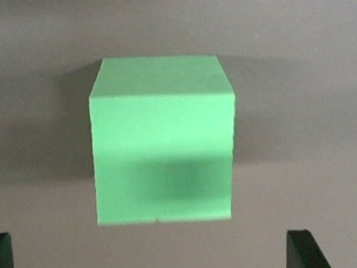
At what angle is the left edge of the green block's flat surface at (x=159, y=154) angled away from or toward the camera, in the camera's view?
1° toward the camera
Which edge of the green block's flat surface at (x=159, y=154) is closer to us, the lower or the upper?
the upper edge
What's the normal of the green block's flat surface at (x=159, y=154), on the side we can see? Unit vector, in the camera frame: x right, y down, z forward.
x=0.06, y=0.40, z=-0.92
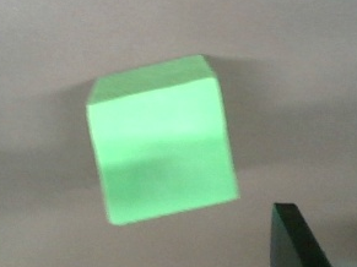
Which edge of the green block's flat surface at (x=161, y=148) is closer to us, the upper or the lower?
the upper edge
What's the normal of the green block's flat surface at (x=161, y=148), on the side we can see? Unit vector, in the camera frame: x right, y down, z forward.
x=0.07, y=0.30, z=-0.95
